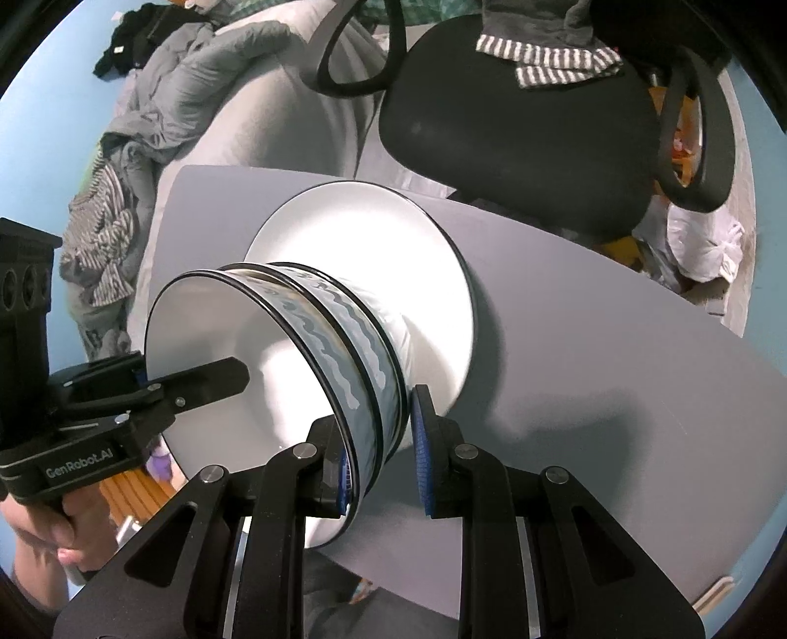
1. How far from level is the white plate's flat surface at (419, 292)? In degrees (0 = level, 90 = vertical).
7 degrees.
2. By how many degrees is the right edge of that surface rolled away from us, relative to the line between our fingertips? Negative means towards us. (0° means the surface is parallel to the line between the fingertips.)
-30
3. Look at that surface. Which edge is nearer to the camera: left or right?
Right.
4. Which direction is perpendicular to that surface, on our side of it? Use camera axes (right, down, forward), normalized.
(-0.47, 0.10, -0.88)
